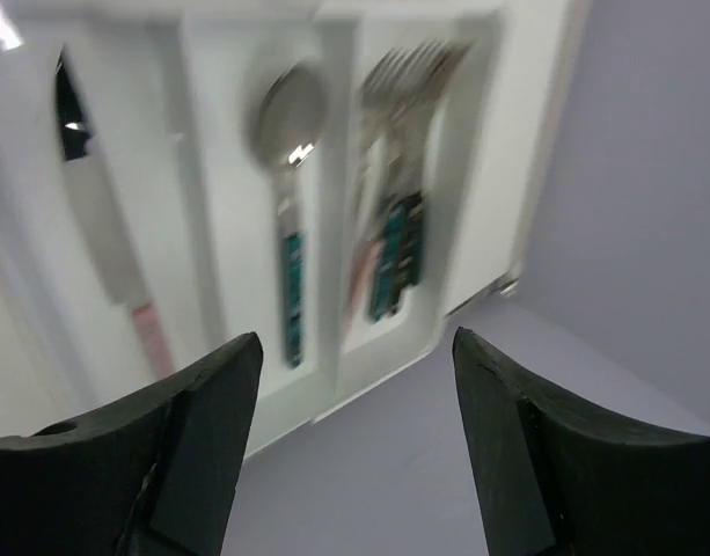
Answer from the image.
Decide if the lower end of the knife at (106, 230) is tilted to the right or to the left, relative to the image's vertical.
Right.
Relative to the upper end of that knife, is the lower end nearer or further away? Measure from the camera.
Further away.
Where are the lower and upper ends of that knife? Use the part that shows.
(162, 377) and (39, 55)
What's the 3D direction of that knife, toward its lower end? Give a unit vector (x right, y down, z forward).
[-0.02, 0.78, 0.62]
